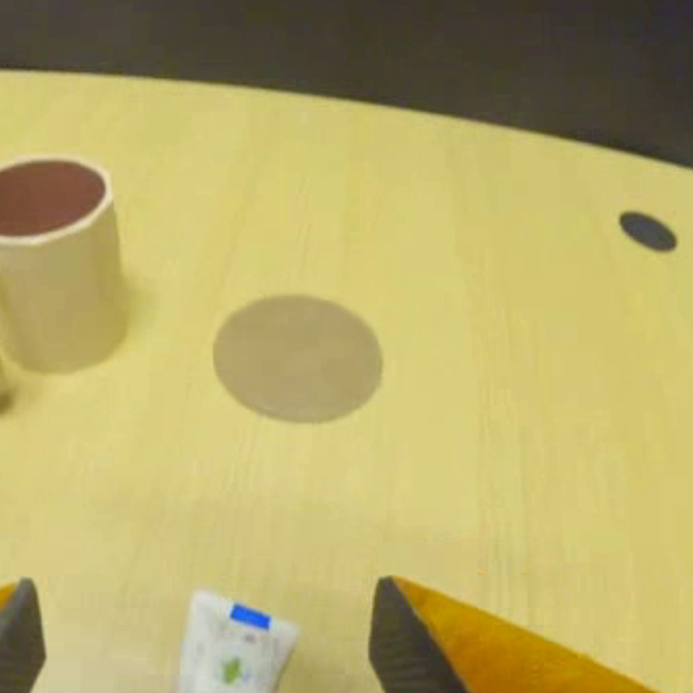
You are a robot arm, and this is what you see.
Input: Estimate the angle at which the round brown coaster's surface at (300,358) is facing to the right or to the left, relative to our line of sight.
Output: 10° right
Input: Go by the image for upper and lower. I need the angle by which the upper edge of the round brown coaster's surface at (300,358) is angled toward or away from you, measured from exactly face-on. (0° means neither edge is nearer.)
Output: 40° away
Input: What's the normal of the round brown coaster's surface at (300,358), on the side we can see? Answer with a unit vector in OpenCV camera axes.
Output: [0.19, -0.65, -0.74]
